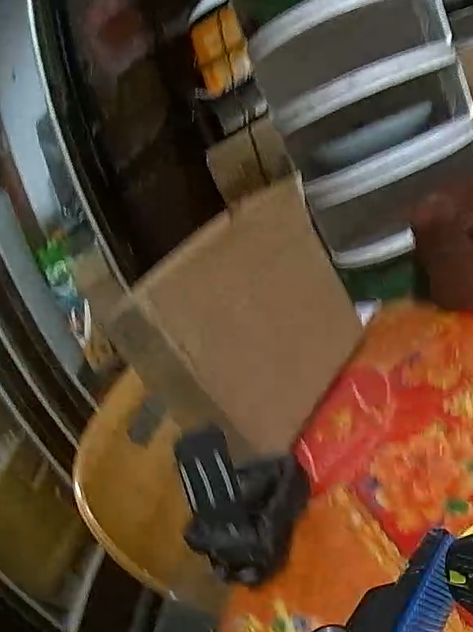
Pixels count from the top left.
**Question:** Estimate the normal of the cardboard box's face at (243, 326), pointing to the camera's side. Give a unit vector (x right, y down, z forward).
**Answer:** (0.56, -0.15, -0.82)

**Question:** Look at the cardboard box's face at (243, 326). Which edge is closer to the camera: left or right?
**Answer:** Left

